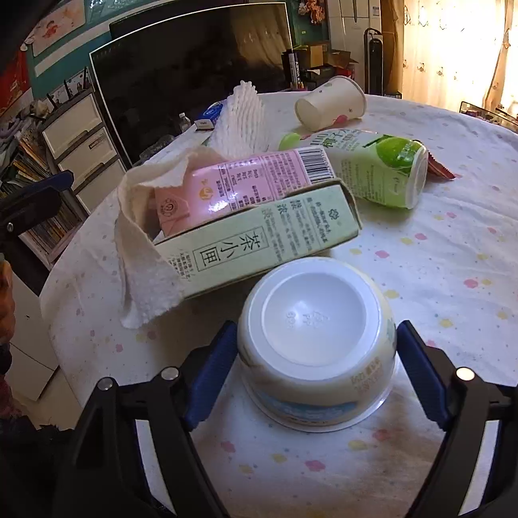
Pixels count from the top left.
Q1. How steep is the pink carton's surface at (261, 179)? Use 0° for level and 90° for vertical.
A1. 40 degrees

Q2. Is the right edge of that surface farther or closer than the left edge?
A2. farther

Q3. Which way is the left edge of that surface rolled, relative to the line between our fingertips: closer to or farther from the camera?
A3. closer

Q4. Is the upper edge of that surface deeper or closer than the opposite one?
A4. deeper

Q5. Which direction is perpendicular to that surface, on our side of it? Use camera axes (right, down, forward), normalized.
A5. (0.23, -0.19, -0.95)

